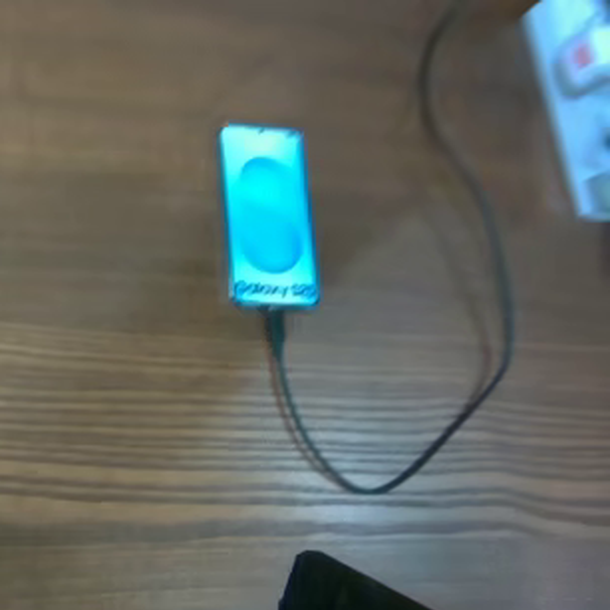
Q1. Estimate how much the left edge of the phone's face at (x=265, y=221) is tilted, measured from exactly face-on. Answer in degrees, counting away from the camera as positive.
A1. -32

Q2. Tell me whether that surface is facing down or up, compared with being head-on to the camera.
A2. Up

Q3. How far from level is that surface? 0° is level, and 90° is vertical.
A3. 2°

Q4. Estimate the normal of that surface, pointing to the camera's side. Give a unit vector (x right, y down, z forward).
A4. (0.54, -0.30, -0.79)

